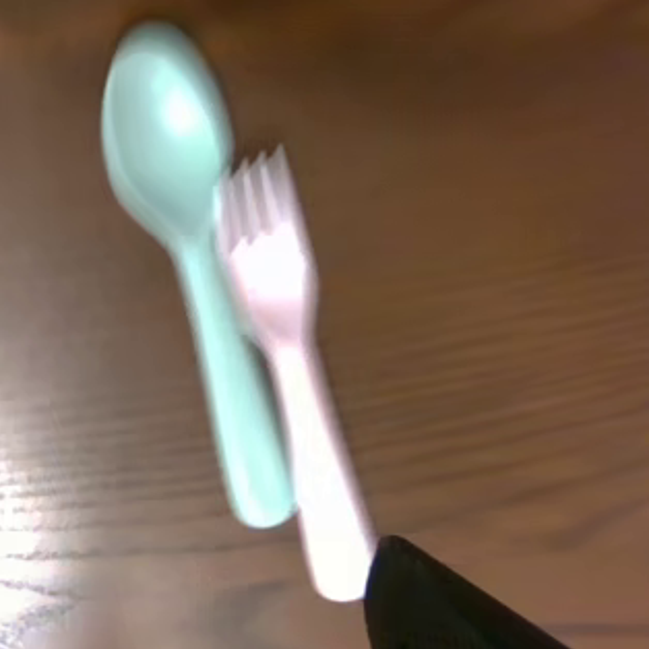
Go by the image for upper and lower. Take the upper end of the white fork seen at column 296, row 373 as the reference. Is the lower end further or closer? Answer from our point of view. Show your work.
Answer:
Ends: lower column 355, row 600; upper column 239, row 161
Axis, upper to lower (right, down, forward): [0.22, 0.91, 0.35]
Result: Further.
